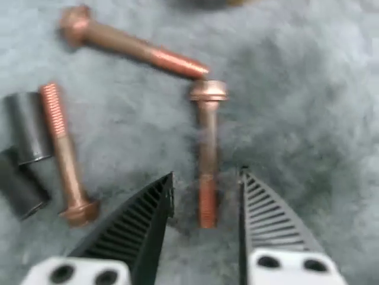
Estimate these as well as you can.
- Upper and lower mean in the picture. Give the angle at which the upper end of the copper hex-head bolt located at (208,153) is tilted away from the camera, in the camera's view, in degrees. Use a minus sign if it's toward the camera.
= -10
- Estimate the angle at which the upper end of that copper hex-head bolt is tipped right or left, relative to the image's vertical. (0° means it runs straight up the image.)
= 0°.
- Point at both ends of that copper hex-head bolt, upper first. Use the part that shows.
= (207,80) and (208,227)
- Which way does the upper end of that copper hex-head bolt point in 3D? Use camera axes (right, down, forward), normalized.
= x=-0.01, y=-0.99, z=-0.12
